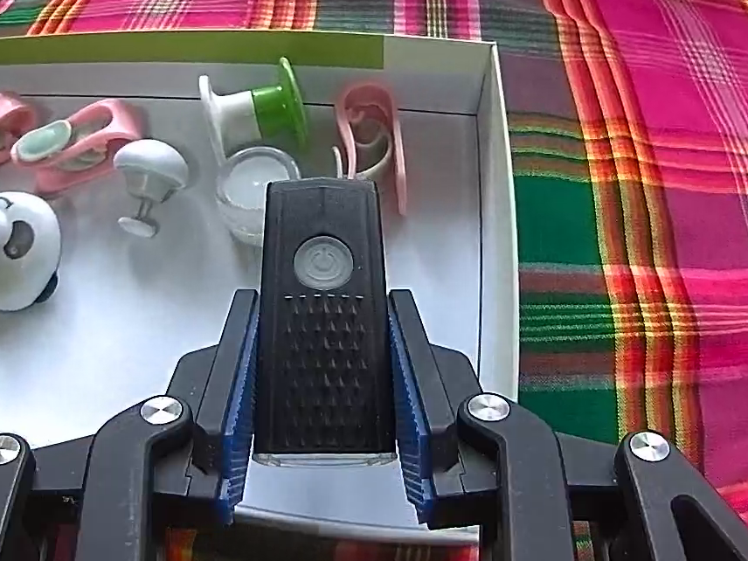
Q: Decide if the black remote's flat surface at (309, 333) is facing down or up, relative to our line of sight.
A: Up
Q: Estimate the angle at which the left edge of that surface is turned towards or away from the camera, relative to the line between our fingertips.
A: 4° away from the camera
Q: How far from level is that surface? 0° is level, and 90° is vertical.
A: 1°
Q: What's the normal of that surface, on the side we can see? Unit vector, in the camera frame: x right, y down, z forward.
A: x=0.03, y=-0.43, z=-0.90
